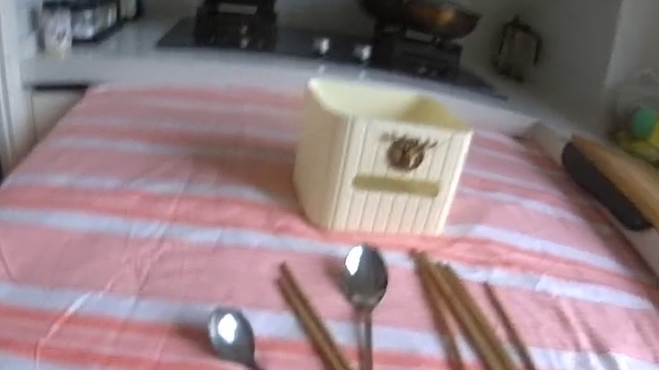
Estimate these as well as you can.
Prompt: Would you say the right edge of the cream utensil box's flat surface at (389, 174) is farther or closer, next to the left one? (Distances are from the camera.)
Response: farther

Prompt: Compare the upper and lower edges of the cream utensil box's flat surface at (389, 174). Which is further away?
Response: the lower edge

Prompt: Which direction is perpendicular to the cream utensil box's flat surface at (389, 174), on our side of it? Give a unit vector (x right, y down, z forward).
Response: [0.22, 0.47, -0.86]

